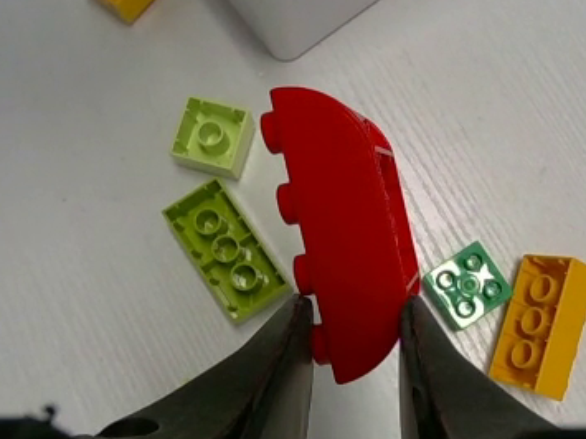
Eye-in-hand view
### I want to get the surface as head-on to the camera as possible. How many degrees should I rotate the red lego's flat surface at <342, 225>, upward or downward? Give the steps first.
Normal (right, down, forward): [-0.21, -0.03, -0.98]
Result: turn it 1 degree downward

